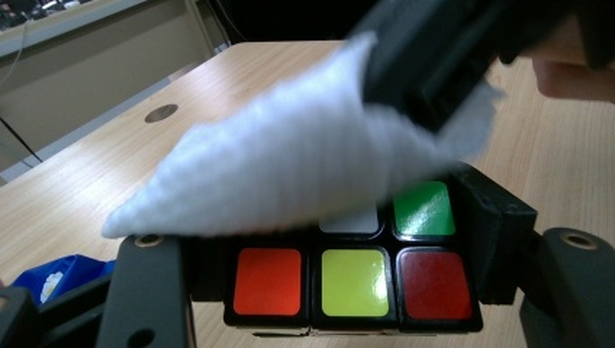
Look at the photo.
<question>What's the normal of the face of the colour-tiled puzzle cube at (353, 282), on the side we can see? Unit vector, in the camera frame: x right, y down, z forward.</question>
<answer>[-0.02, -0.46, -0.89]</answer>
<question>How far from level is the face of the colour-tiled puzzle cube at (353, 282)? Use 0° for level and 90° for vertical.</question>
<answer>26 degrees</answer>
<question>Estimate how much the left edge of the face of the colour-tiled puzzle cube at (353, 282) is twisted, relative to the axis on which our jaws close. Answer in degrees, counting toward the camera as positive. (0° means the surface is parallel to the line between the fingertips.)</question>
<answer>-1</answer>
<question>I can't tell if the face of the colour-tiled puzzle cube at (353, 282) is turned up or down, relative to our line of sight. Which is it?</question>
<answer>up</answer>
